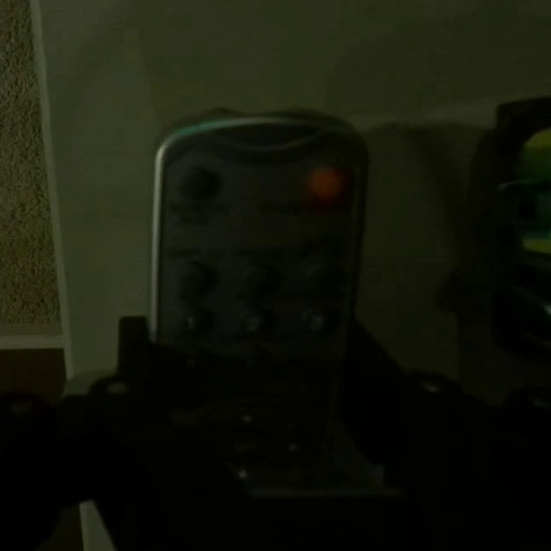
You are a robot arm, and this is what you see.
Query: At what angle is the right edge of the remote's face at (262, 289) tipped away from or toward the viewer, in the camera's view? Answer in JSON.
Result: {"direction": "away", "degrees": 9}
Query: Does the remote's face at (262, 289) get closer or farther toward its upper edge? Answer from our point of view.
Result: Closer
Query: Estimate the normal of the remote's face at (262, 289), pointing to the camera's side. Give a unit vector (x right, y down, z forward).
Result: (0.17, 0.26, -0.95)
